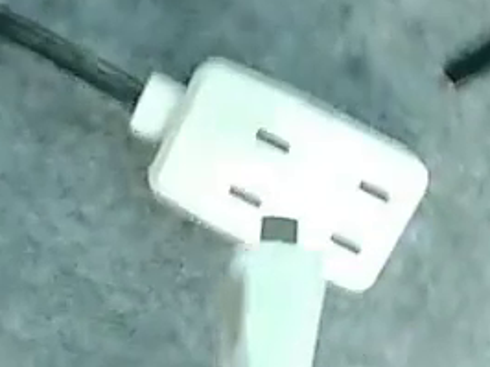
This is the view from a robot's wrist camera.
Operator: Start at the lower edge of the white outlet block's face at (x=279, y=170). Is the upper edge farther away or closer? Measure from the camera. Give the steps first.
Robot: Normal (right, down, forward): x=-0.10, y=0.23, z=-0.97
Result: Closer.
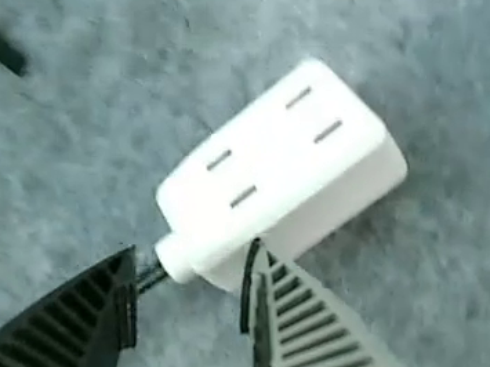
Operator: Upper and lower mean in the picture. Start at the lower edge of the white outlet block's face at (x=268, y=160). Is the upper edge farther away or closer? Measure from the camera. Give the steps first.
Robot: Normal (right, down, forward): x=-0.43, y=-0.26, z=-0.86
Result: Farther away.
